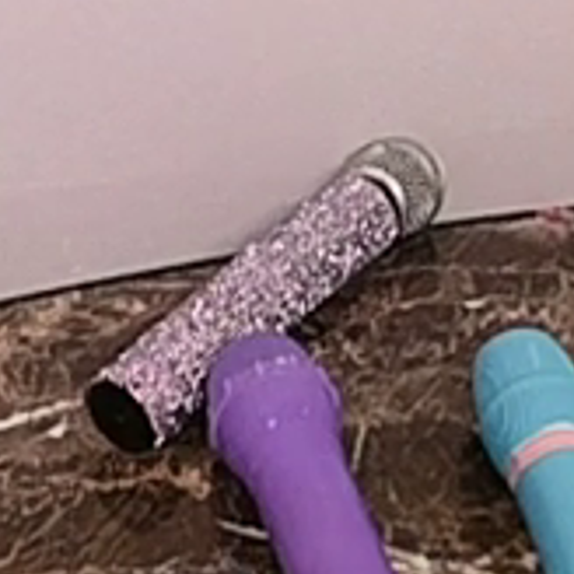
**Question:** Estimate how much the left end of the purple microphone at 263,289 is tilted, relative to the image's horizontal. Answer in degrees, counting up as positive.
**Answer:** -39

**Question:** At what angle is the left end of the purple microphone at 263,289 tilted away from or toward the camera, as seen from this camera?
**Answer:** 46 degrees toward

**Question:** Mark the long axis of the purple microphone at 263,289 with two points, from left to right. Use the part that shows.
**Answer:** 98,427 and 434,158

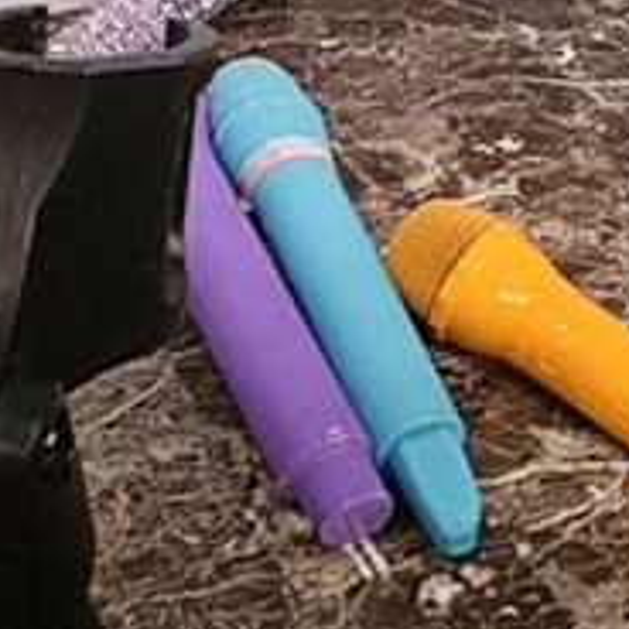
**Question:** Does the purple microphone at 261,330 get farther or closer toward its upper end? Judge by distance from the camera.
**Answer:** Farther

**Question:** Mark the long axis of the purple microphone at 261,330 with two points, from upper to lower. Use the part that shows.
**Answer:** 168,116 and 354,544

